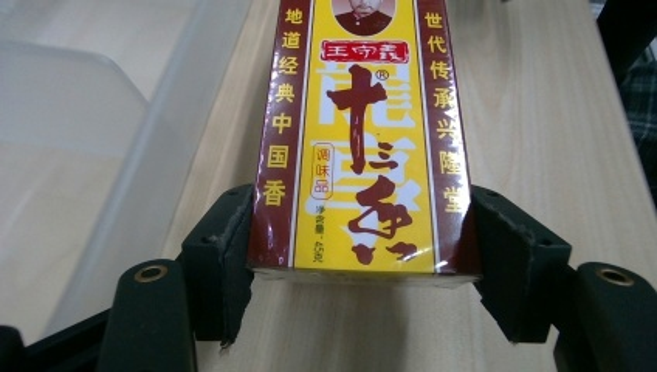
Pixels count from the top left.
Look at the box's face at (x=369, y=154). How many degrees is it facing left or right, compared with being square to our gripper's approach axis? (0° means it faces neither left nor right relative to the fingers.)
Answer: 2 deg left.
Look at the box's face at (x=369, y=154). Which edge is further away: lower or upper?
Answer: Upper.
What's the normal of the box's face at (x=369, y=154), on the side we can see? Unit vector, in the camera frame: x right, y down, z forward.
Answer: (-0.02, -0.36, -0.93)
